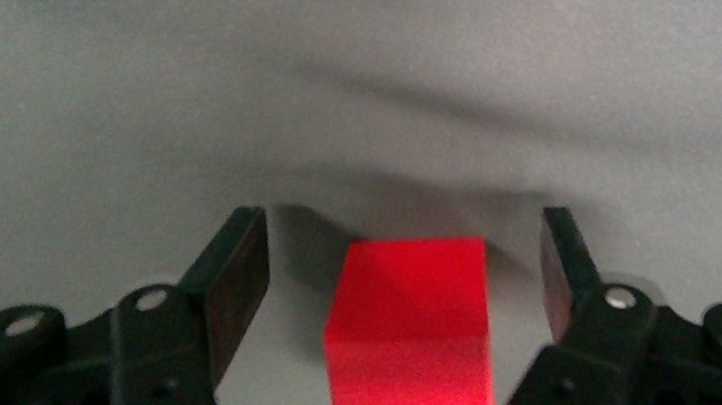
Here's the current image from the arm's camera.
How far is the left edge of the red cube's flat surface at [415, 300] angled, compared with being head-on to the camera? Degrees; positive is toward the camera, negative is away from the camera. -6
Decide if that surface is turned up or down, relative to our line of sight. up
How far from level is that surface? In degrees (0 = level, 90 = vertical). 84°
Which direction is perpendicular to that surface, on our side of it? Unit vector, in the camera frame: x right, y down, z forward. [-0.11, -0.84, -0.54]
